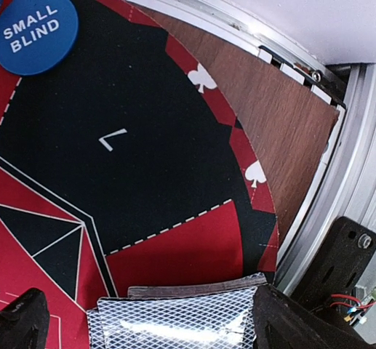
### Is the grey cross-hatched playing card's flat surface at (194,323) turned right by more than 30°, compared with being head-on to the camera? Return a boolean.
False

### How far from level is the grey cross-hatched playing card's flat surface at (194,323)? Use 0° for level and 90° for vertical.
17°

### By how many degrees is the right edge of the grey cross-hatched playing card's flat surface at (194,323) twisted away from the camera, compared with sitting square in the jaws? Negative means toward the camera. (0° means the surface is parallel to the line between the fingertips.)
4

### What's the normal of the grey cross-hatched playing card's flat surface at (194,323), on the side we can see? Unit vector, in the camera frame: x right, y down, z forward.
x=0.22, y=-0.08, z=-0.97

